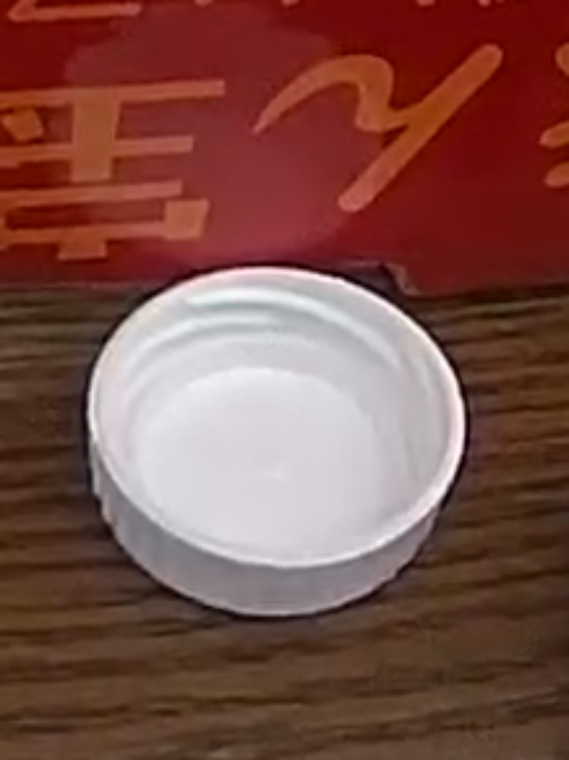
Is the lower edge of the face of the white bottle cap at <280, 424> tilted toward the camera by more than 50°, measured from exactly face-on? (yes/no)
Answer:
No
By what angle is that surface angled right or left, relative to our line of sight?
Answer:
Right by 8°
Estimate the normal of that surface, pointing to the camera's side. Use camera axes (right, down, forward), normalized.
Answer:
[0.12, -0.49, -0.87]
